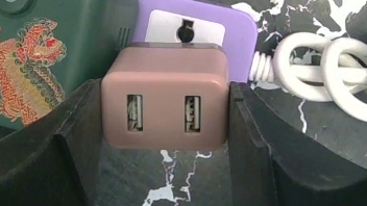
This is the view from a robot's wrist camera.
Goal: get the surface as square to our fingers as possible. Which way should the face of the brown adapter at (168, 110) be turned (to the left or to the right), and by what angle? turn it 3 degrees to the right
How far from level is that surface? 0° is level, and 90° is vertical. 7 degrees
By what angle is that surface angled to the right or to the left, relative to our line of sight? 4 degrees to the left
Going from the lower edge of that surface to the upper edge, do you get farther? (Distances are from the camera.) no
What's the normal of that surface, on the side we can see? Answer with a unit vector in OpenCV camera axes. (-0.03, 0.24, -0.97)
